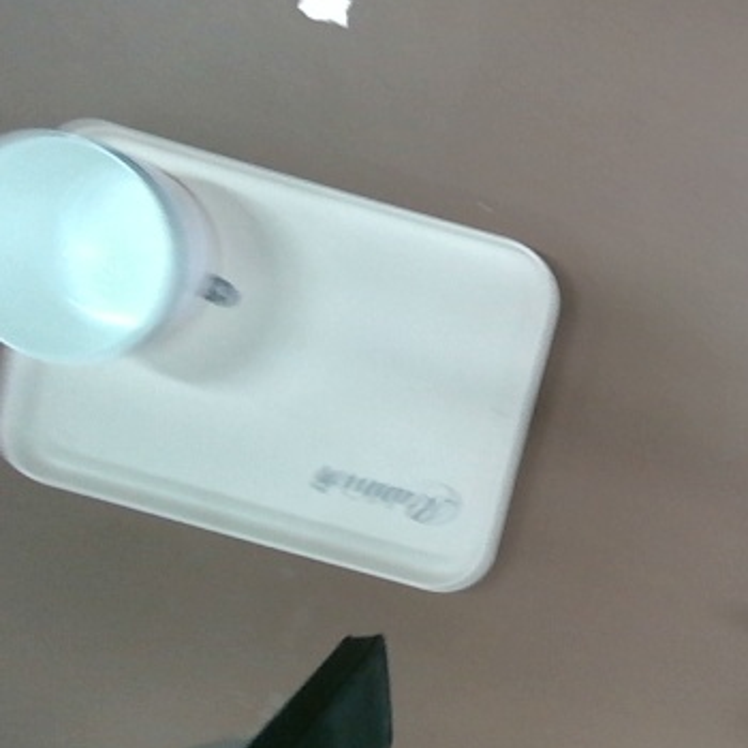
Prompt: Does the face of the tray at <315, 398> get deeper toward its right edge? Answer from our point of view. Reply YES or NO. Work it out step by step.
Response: Normal (right, down, forward): x=-0.36, y=0.17, z=-0.92
Result: NO

